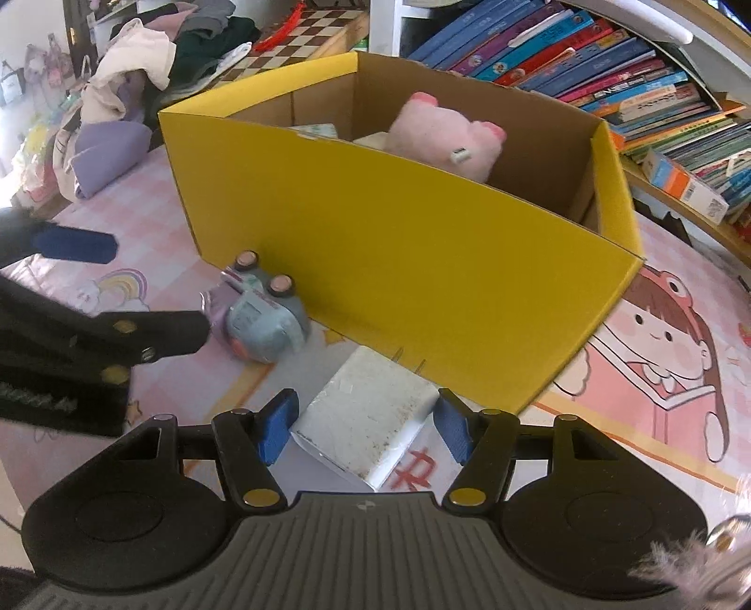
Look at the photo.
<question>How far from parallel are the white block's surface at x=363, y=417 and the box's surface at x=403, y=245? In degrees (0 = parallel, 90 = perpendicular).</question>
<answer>88 degrees.</answer>
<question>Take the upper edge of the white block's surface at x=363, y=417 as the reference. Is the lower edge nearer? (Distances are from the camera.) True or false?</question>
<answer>True.</answer>
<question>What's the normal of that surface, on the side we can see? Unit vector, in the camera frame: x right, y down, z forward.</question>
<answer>x=0.03, y=-0.63, z=-0.77</answer>
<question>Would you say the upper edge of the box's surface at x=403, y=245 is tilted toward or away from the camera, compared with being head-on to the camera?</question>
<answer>Toward.</answer>
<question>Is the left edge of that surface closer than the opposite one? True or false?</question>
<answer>False.</answer>
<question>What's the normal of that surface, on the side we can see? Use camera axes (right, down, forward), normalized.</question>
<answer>x=-0.49, y=0.64, z=-0.59</answer>
